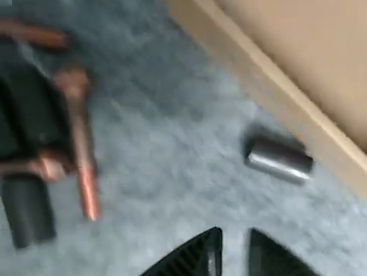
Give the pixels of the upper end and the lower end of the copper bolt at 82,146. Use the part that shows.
70,66 and 94,221

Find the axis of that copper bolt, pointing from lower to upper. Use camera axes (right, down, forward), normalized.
x=-0.08, y=-0.99, z=-0.09

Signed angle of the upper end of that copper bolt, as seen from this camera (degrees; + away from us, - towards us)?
-5

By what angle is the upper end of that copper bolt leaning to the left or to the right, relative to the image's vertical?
Left by 9°

